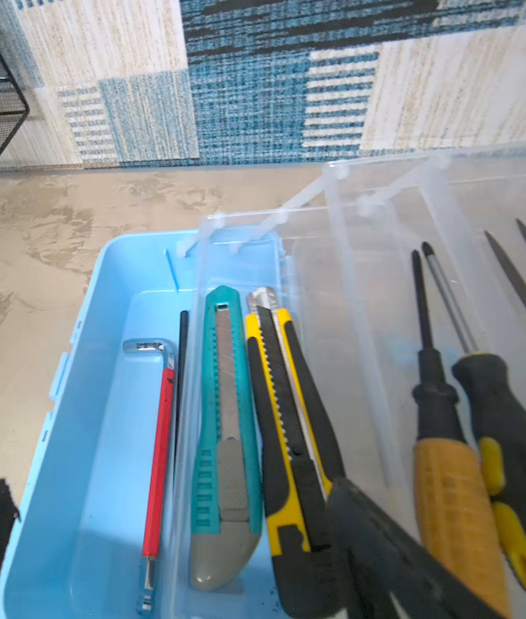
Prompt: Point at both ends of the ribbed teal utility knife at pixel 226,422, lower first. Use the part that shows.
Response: 230,593 and 222,286

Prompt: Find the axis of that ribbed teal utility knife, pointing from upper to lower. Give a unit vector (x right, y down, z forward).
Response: x=0.09, y=0.77, z=-0.63

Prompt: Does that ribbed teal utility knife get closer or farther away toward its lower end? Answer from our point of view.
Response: Closer

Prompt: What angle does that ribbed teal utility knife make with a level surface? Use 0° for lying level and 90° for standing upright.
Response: 3°

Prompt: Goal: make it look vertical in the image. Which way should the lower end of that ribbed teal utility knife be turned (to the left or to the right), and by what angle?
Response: Turn it to the left by 2°

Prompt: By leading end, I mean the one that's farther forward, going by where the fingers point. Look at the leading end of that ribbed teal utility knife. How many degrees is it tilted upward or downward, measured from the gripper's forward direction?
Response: Upward by 23°

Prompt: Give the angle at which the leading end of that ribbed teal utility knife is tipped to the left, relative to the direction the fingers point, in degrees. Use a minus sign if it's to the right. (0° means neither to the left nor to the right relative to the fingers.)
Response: -5

